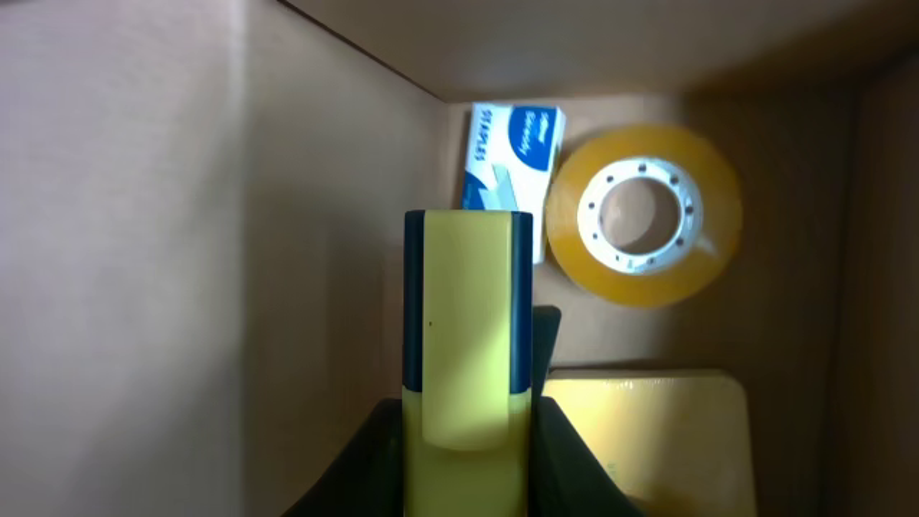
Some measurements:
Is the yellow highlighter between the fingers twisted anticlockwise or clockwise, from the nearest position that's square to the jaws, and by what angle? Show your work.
Ends: upper (466, 211); lower (468, 516)
Axis, lower to upper (right, down, forward): [-0.01, -1.00, 0.07]
Fingers: [0.01, -0.44, 0.90]
Result: 1° anticlockwise

